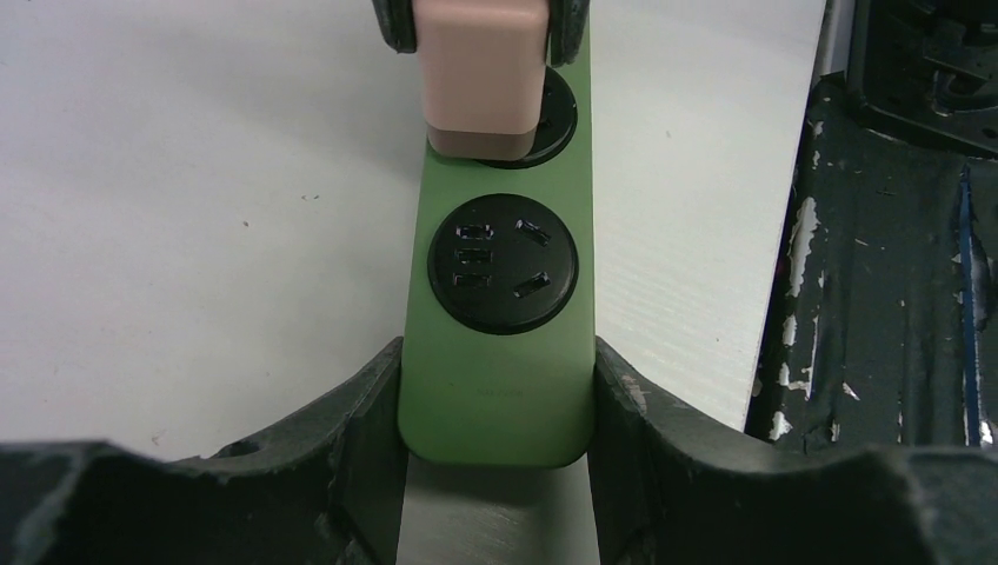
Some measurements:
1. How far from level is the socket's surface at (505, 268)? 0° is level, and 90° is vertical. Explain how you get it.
Normal (right, down, forward): x=0.00, y=-0.36, z=-0.93
Up: x=0.08, y=-0.46, z=-0.88
Result: 8 degrees
